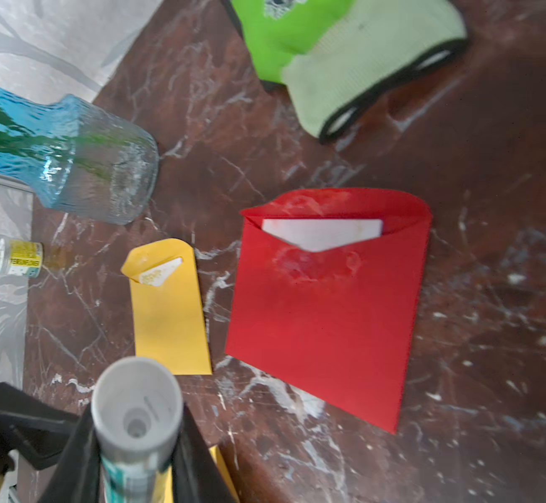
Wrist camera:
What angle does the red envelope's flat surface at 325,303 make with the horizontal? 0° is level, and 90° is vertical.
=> 2 degrees
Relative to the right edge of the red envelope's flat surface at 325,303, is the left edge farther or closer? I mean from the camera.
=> Farther
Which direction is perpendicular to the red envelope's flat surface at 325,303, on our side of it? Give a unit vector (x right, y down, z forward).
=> [-0.47, -0.10, -0.88]
